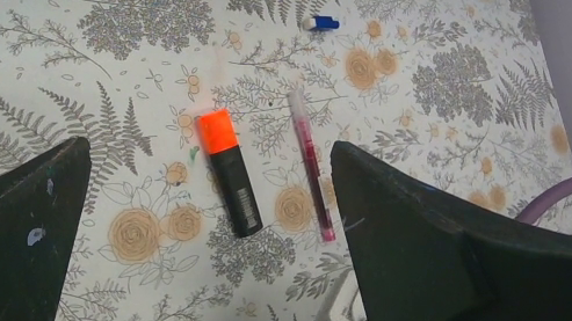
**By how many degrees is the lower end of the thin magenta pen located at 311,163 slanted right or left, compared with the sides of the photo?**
Right by 13 deg

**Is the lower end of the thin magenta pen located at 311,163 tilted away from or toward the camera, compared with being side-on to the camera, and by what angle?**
Away by 5 deg

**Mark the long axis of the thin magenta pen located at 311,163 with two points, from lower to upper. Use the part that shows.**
328,241 and 294,89

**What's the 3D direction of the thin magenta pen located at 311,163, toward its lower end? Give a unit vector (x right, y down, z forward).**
(0.20, 0.98, 0.06)

